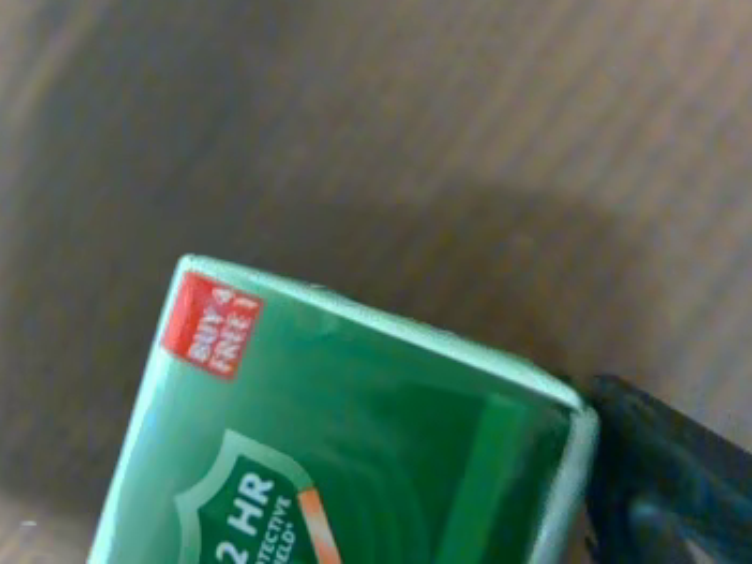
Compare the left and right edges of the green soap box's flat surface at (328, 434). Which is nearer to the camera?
right
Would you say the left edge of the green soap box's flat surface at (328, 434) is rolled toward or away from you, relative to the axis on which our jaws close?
away
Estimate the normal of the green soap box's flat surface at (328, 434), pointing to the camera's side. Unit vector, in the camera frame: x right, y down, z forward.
[-0.13, 0.04, -0.99]
